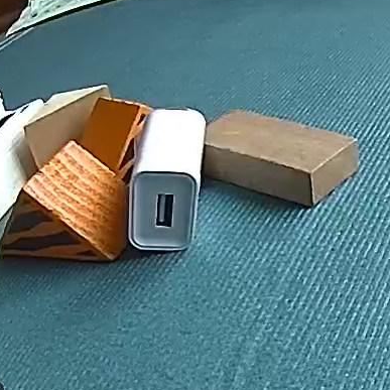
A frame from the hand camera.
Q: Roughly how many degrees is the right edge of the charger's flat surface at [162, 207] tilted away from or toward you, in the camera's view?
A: 7° toward
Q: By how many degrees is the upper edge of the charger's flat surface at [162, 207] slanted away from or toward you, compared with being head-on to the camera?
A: 32° toward
